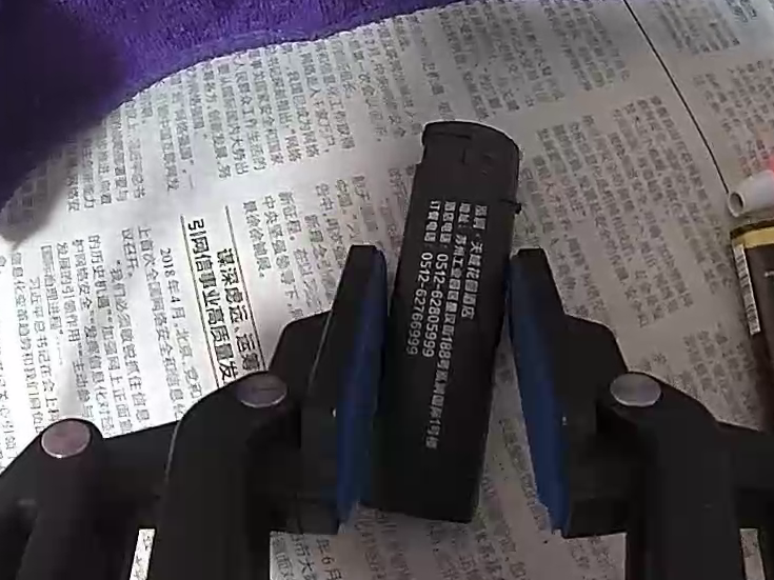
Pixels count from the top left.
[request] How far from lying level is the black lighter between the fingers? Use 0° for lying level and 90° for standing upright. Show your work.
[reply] Ends: lower x=421, y=517; upper x=466, y=122
Axis, upper to lower (right, down, forward): (-0.14, 0.96, -0.25)
Up: (0.03, -0.26, -0.96)
Result: 1°
